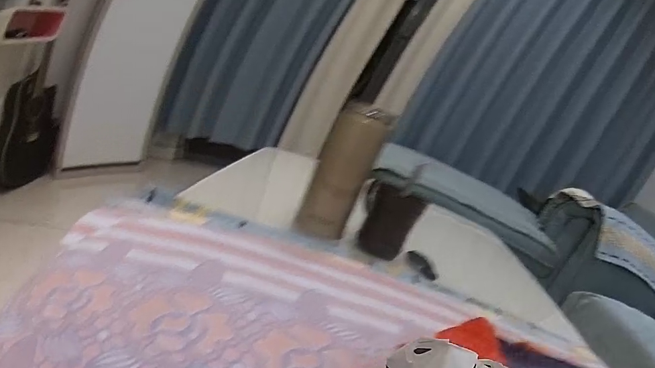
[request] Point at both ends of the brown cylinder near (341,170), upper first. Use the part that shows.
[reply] (369,105) and (317,237)
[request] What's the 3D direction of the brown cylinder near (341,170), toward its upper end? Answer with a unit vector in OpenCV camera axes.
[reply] (0.31, -0.93, -0.20)
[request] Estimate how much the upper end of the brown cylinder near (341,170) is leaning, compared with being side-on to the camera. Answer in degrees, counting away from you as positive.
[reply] -10
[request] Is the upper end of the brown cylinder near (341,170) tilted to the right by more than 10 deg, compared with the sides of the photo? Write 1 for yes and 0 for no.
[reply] 1
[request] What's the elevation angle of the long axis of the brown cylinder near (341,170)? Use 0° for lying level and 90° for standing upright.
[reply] 88 deg
